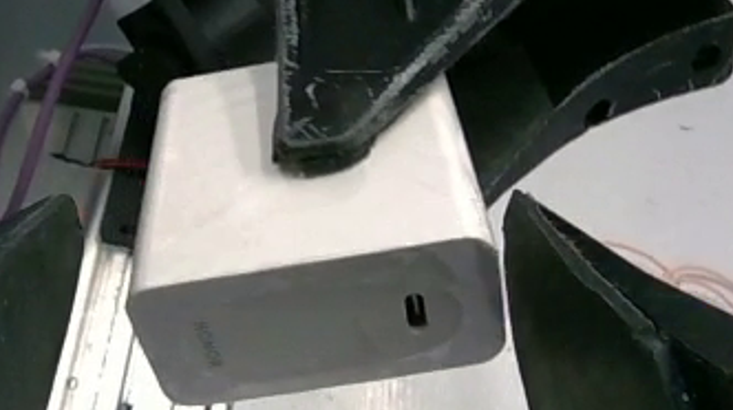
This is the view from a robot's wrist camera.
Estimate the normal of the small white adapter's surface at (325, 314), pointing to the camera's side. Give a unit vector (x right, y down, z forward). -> [0.08, 0.61, -0.79]
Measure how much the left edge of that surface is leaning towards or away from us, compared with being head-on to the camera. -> 3° towards us.
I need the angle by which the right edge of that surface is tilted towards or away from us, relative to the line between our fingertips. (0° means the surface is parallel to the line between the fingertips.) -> 3° away from us.
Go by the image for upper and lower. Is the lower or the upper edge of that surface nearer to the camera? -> The upper edge.
